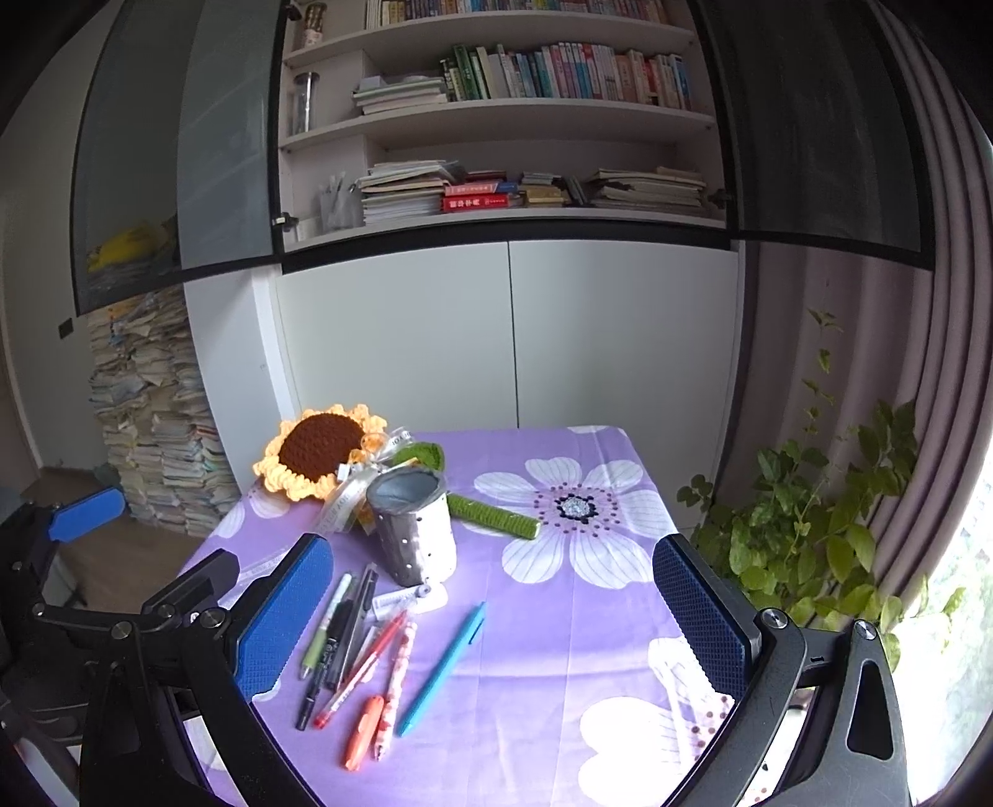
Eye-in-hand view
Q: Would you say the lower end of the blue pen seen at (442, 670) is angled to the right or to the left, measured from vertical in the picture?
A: to the left
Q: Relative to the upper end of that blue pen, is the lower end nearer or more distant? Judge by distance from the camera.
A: nearer
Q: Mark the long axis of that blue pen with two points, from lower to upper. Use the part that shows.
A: (397, 735) and (485, 602)
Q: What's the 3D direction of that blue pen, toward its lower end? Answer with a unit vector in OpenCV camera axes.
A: x=-0.41, y=0.37, z=-0.83
